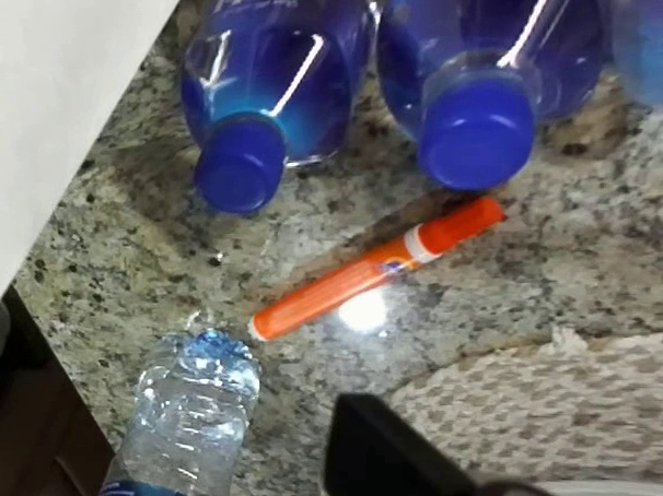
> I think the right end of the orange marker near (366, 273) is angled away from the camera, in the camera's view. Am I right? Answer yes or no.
no
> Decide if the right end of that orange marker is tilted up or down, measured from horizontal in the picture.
up
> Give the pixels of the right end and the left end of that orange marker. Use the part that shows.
(498, 204) and (250, 333)
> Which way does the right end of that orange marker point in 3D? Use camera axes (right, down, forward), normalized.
(0.72, -0.44, -0.54)
